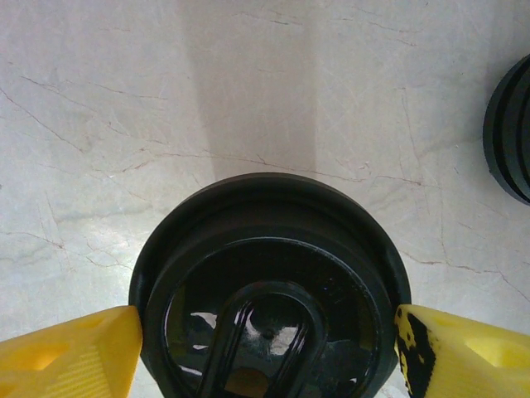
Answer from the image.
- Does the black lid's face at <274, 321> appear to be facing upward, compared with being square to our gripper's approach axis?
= Yes.
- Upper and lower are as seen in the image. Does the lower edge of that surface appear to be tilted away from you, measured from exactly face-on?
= Yes.
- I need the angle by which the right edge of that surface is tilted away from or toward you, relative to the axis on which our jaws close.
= Toward me by 1 degree.
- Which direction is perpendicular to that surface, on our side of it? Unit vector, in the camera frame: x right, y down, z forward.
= [-0.02, 0.25, -0.97]
